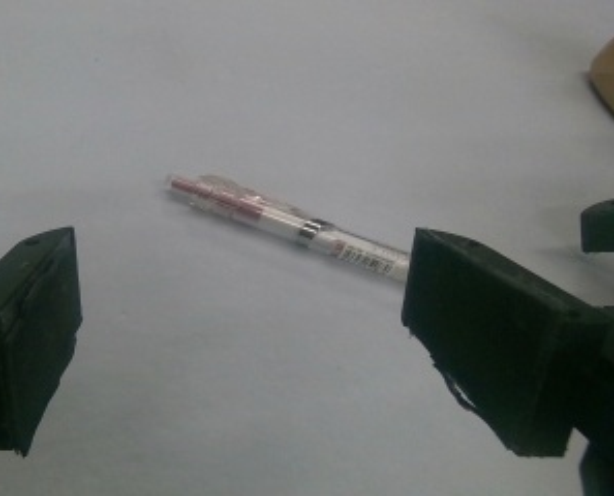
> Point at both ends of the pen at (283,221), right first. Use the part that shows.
(409,271) and (168,176)
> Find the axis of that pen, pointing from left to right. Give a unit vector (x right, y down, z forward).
[0.92, 0.38, 0.14]
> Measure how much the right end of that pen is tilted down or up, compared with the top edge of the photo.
22° down
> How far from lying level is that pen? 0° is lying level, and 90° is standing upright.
2°
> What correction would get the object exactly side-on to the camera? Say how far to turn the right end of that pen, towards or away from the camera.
Turn it 4° towards the camera
